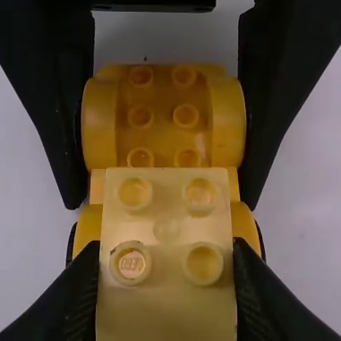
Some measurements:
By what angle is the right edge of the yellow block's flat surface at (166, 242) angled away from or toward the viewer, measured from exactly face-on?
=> Away by 1°
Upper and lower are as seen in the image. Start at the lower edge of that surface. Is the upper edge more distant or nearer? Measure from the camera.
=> More distant
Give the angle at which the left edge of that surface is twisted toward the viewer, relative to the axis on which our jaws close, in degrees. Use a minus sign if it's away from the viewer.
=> 1
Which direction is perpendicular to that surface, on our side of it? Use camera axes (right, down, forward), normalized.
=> (0.02, -0.33, -0.94)
